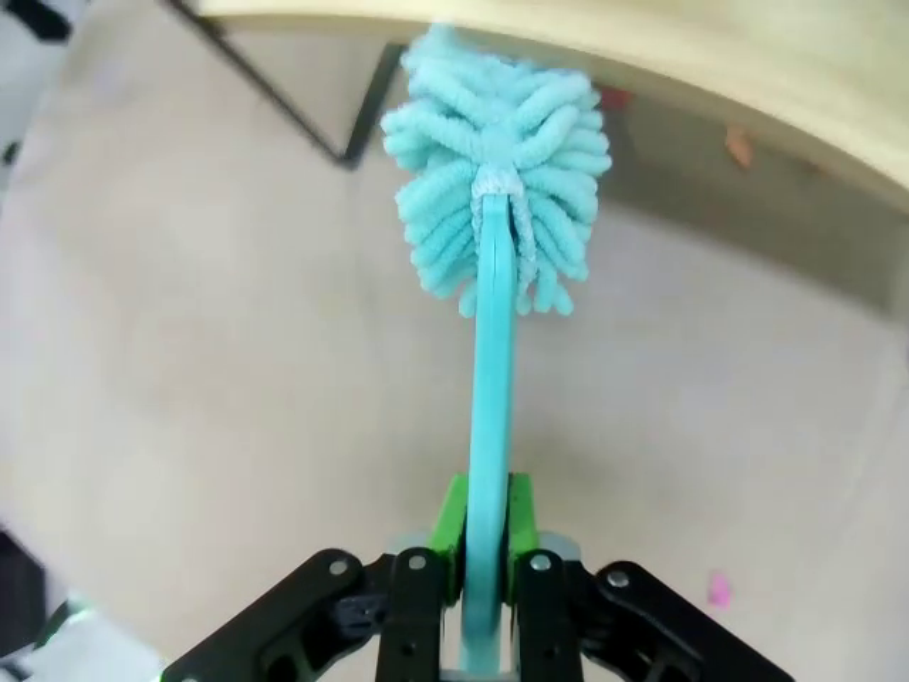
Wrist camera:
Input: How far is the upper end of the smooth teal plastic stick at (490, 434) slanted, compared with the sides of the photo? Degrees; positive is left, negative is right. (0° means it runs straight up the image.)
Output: -2
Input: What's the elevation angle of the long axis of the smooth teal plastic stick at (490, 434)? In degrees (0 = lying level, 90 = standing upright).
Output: 7°
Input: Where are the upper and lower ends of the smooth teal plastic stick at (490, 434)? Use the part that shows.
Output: (497, 195) and (477, 674)
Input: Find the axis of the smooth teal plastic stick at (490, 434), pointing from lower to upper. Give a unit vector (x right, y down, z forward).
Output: x=0.04, y=-0.99, z=0.16
